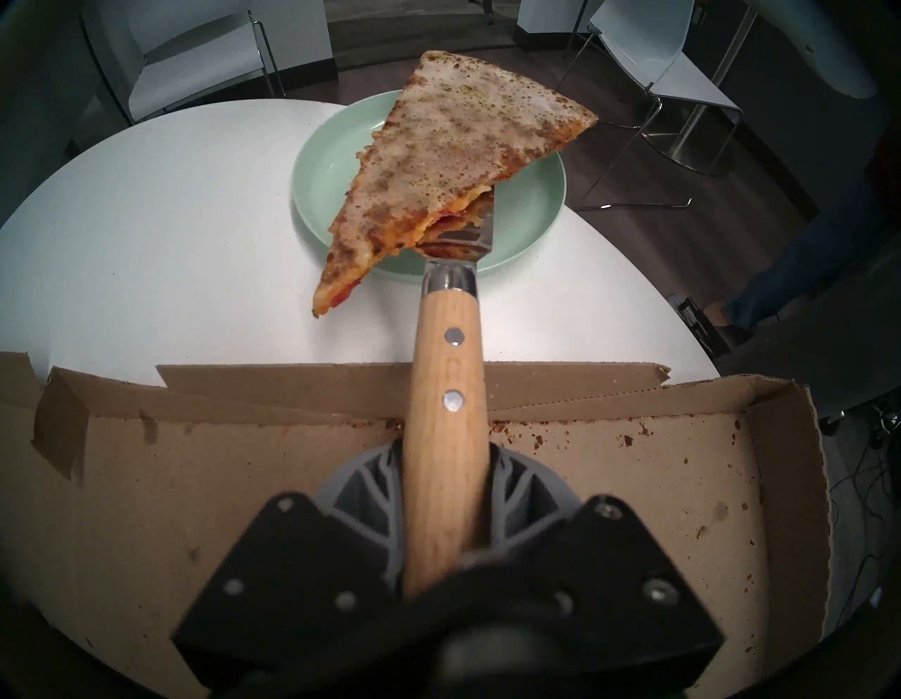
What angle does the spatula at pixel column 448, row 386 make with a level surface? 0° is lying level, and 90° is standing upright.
9°
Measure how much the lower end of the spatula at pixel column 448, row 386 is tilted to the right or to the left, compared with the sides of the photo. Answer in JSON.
{"direction": "left", "degrees": 4}
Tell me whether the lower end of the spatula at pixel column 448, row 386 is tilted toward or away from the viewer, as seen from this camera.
toward
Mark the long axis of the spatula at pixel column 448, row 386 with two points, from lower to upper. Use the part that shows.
column 435, row 599 and column 461, row 187
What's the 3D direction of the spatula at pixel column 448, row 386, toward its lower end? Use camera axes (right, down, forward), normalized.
[-0.05, 0.85, -0.52]
